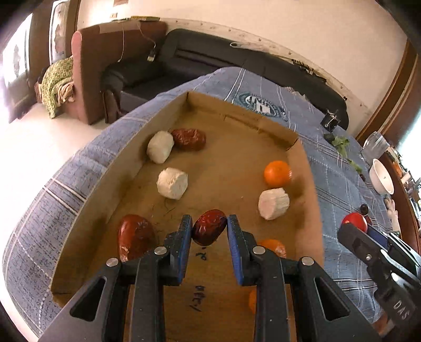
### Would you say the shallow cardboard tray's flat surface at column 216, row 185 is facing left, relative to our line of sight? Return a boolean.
false

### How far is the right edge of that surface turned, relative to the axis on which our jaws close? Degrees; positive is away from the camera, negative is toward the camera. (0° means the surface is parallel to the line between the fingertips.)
14

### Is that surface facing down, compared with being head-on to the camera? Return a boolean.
false

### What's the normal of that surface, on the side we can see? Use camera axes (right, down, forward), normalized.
(0.26, -0.61, -0.74)

